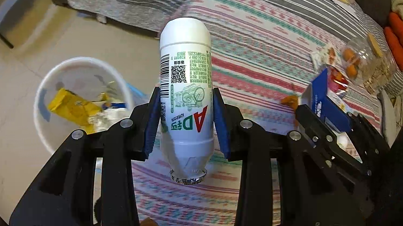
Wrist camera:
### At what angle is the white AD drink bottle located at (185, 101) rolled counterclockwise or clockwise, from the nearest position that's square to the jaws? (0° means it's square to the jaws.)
counterclockwise by 2°

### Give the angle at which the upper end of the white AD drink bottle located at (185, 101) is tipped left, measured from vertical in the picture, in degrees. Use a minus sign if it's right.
2

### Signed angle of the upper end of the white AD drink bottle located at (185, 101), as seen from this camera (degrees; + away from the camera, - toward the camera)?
-6

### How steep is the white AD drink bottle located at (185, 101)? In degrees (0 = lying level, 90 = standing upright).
19°

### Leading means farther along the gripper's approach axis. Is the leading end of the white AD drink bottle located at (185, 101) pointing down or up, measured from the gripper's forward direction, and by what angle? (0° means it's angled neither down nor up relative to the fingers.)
up by 62°

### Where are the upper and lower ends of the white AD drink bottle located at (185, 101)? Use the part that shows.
(184, 17) and (188, 184)

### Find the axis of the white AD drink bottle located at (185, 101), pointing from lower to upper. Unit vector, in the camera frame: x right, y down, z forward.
(-0.03, -0.99, -0.15)

